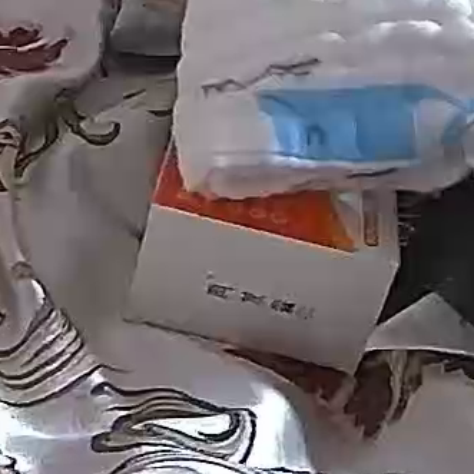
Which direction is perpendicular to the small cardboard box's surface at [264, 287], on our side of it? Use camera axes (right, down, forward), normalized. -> (-0.08, 0.46, -0.89)
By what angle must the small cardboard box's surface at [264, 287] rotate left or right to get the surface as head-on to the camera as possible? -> turn it right by 4°
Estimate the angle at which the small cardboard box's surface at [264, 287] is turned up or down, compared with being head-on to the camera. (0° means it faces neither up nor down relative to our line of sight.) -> down by 30°
